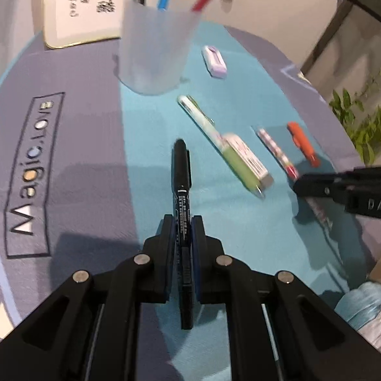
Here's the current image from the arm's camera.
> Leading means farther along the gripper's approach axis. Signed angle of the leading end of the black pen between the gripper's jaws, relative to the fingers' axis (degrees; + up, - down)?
41
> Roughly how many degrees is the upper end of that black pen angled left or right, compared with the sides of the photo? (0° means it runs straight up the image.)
Left by 2 degrees
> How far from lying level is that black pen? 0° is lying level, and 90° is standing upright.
3 degrees
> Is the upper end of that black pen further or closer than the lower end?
Further
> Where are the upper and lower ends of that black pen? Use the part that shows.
(180, 139) and (186, 329)
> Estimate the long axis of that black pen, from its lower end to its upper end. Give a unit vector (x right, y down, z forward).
(-0.05, -0.88, 0.47)
